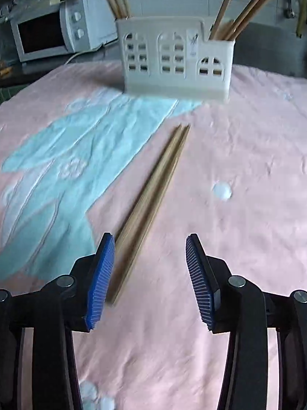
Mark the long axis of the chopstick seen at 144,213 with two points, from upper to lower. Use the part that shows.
185,123 and 104,301
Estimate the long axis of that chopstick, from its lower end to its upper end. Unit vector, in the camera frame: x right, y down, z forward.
x=0.33, y=-0.76, z=0.56
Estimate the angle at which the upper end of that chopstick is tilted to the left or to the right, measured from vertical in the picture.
Right by 25 deg.
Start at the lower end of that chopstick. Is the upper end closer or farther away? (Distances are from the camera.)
Farther away.
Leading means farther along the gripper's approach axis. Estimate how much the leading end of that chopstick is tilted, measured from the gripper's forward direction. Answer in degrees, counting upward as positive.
34
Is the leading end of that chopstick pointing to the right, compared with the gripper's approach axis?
Yes.
